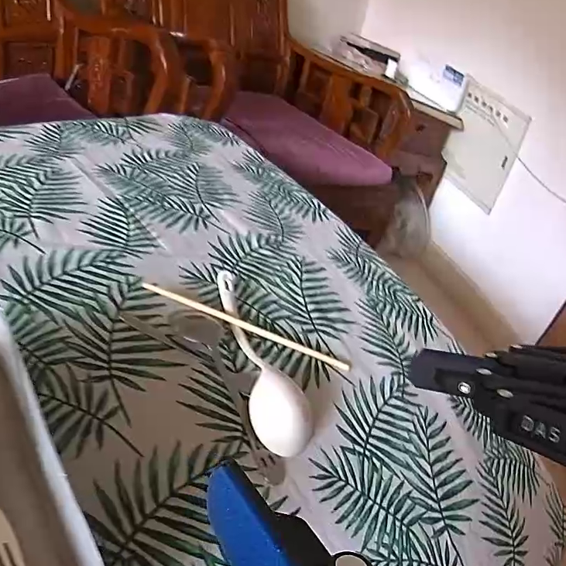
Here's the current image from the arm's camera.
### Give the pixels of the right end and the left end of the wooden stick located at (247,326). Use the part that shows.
(350,370) and (141,284)

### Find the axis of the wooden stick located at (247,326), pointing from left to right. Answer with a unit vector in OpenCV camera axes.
(0.90, 0.36, 0.23)

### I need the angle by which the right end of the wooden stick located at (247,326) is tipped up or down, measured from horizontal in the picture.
22° down

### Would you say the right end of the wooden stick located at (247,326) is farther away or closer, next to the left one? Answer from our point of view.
farther away

